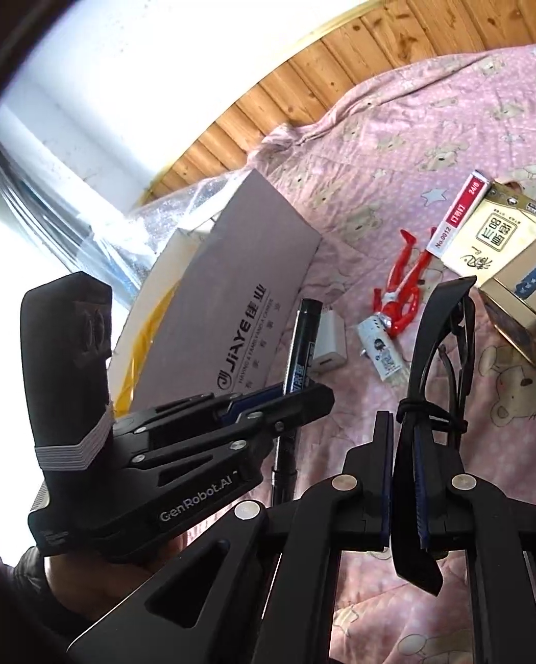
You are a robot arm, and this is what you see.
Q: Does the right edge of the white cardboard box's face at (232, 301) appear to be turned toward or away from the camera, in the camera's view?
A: Away
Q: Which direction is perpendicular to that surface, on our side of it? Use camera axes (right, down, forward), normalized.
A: (0.59, -0.03, -0.81)
